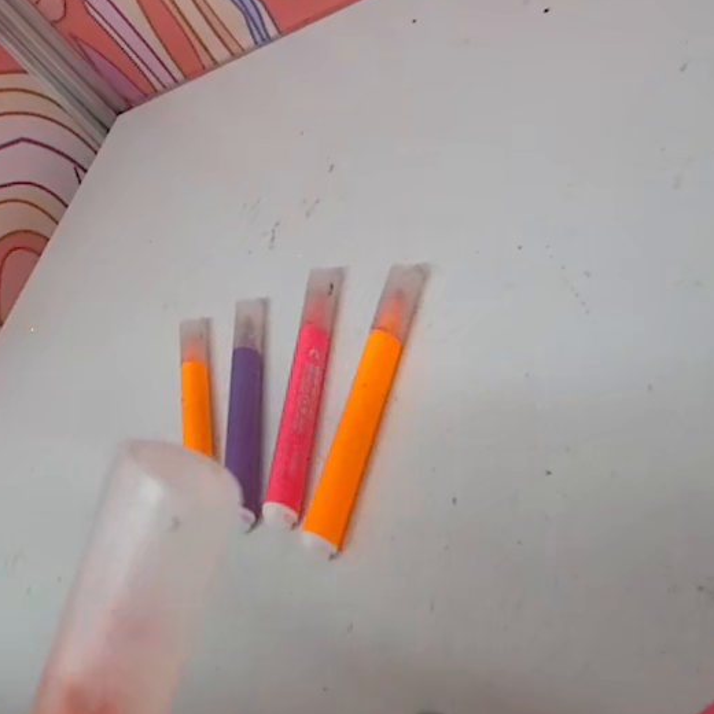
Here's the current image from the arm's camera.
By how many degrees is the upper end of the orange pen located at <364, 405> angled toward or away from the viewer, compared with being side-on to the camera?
27 deg away from the viewer
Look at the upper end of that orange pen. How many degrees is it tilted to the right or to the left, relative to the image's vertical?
18 deg to the right
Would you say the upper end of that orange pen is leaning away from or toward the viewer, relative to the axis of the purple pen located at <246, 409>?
toward the viewer
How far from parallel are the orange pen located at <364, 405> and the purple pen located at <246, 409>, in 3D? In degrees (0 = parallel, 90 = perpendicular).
26 deg
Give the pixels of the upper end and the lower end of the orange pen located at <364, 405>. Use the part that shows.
<410, 262> and <317, 551>
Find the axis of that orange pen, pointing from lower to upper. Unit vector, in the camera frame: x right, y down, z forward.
[0.30, -0.82, 0.49]
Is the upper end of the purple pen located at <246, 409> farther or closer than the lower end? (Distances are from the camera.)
farther
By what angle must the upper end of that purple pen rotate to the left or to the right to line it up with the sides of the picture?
turn it 1 deg to the left
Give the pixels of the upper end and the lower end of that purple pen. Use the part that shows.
<248, 299> and <245, 524>
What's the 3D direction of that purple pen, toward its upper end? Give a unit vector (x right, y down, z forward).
[-0.07, -0.71, 0.71]
